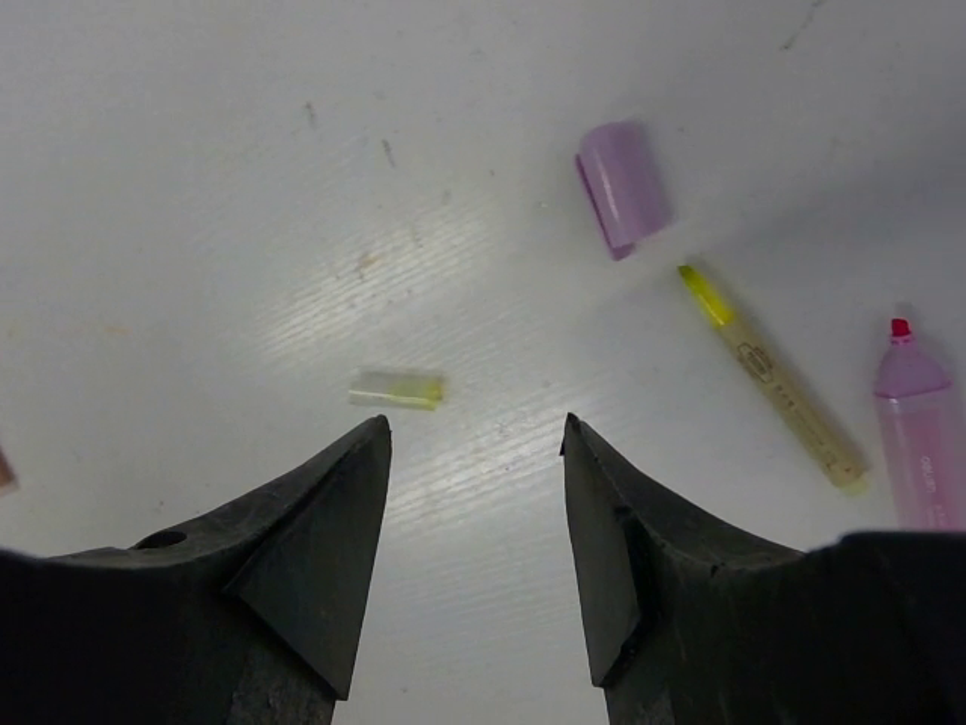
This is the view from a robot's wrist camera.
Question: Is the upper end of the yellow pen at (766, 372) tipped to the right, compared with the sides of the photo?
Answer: no

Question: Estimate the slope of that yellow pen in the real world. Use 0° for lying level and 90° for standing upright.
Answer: 2°

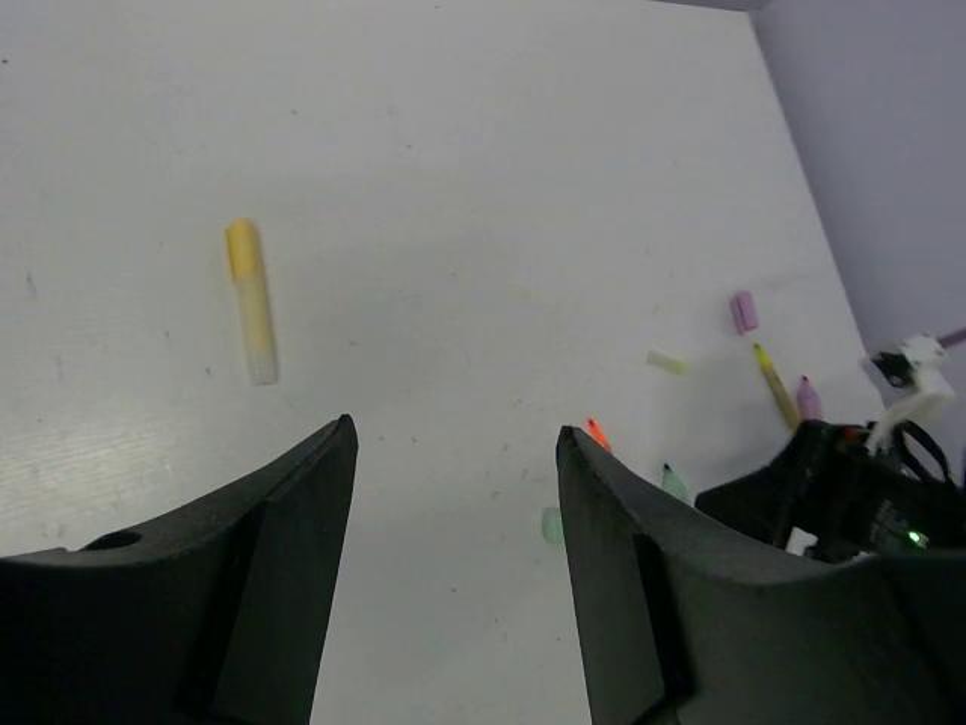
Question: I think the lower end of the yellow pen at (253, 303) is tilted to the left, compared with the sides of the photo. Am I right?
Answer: no

